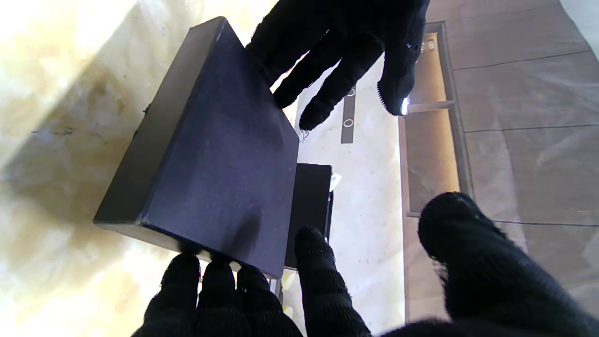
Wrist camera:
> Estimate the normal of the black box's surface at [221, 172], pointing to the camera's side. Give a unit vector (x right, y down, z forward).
x=0.92, y=-0.13, z=-0.38
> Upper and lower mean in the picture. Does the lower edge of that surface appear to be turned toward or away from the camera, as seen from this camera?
toward
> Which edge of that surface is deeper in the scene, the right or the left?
the right edge
